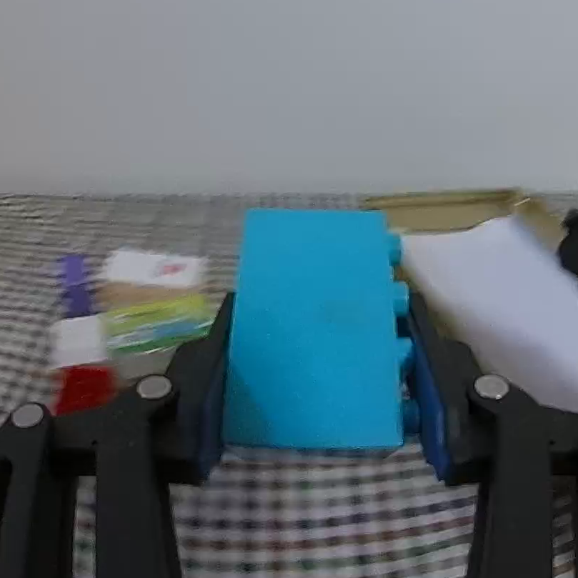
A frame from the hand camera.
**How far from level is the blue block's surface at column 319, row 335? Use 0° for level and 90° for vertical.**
20 degrees

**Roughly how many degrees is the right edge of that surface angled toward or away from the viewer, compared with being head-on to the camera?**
1 degree toward

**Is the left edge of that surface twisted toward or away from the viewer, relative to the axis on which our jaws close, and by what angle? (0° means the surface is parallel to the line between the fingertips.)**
1 degree away

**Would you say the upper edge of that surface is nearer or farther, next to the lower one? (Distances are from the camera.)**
farther

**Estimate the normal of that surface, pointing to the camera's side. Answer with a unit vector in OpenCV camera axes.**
x=-0.06, y=-0.52, z=-0.85

